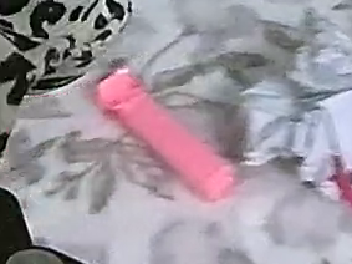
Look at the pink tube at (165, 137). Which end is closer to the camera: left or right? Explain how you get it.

Ends: right (228, 194); left (102, 79)
Axis, left to right (right, down, forward): x=0.69, y=0.60, z=-0.40
Result: Right.

